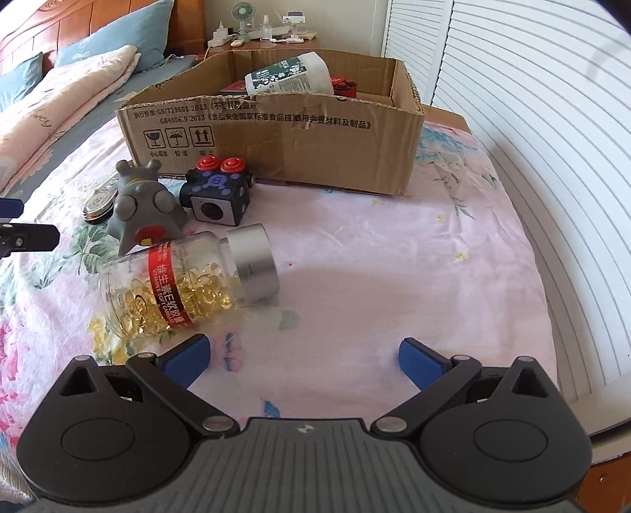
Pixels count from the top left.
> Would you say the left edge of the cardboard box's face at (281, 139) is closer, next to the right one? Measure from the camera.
No
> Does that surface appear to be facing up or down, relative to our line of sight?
Down
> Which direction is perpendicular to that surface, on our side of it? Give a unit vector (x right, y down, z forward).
(-0.16, 0.75, -0.64)
